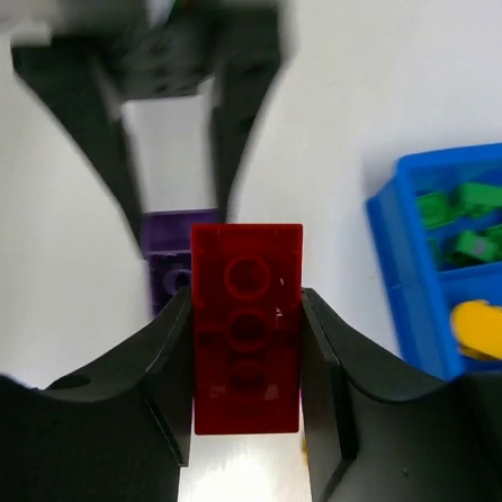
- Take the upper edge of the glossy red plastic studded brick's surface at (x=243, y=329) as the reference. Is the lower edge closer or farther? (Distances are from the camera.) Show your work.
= Normal (right, down, forward): (0.04, 0.11, -0.99)
Result: farther
